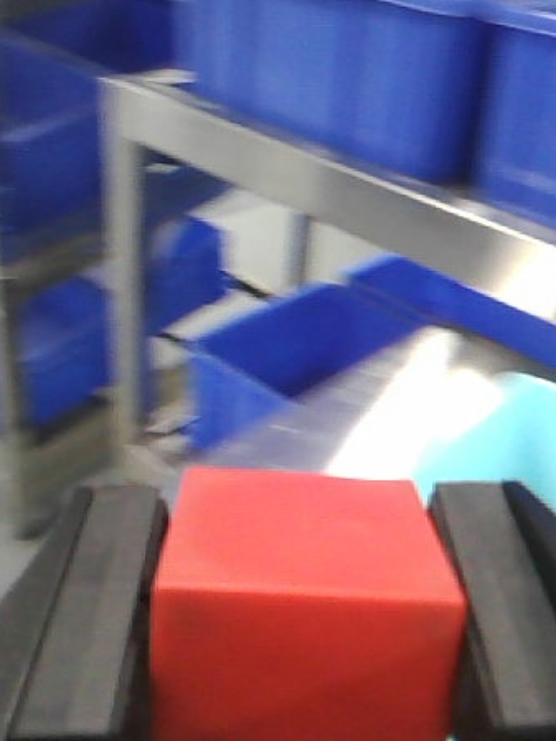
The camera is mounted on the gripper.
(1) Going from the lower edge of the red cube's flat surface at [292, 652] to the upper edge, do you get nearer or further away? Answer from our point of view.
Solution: nearer
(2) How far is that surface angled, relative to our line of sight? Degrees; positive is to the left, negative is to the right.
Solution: 0
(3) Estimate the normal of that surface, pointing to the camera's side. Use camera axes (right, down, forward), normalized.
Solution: [-0.01, 0.31, -0.95]
